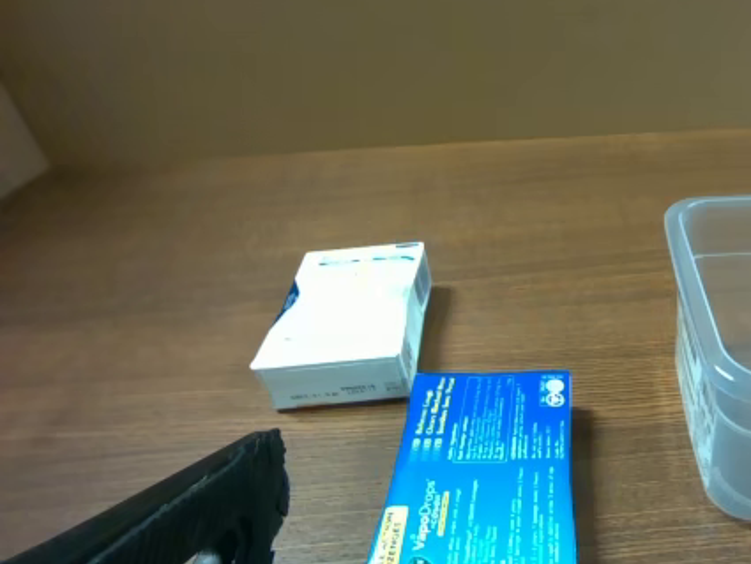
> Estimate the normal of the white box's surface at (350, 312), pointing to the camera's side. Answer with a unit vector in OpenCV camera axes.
(-0.21, -0.79, -0.57)
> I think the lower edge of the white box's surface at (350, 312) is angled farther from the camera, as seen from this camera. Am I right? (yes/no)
no
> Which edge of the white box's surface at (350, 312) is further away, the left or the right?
the left edge
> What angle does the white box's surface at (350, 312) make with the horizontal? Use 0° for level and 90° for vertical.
2°
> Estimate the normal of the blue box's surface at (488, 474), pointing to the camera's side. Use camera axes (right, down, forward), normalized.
(-0.20, -0.80, -0.56)
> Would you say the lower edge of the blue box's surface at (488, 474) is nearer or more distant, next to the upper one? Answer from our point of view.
nearer
